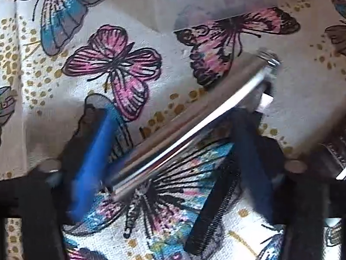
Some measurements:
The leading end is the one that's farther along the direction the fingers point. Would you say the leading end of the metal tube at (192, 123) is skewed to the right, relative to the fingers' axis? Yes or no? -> yes
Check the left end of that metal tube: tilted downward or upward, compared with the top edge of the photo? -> downward
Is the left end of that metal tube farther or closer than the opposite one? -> closer
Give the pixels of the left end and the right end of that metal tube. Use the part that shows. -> (106, 188) and (272, 52)
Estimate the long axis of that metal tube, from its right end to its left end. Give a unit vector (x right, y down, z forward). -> [-0.77, 0.62, -0.14]
